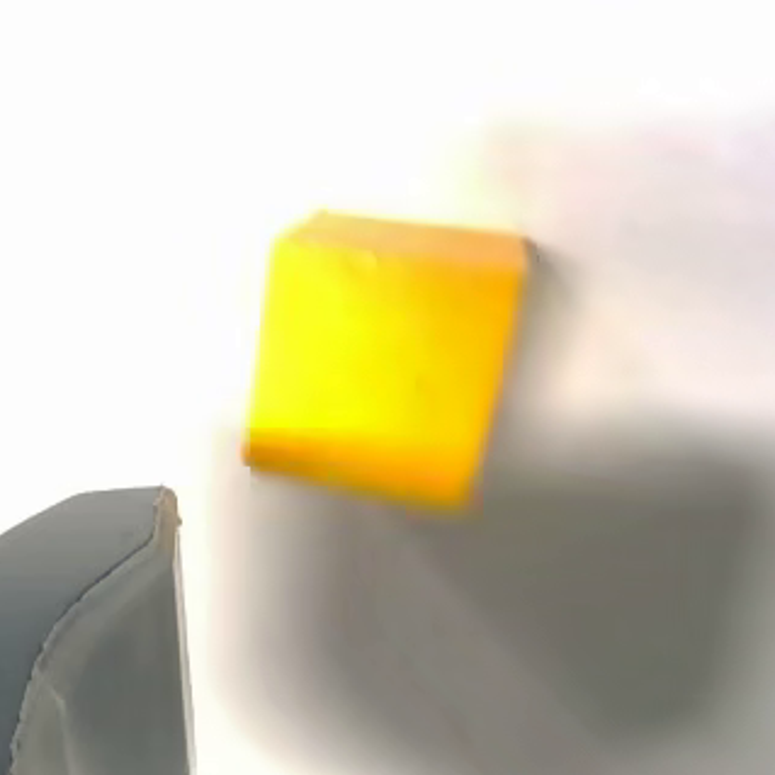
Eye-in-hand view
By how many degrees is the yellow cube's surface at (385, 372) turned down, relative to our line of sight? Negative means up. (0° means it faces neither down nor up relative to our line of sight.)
13

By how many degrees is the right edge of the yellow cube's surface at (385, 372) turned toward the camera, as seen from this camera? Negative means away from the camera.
5

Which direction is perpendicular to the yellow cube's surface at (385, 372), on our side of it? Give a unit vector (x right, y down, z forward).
[-0.08, 0.24, -0.97]

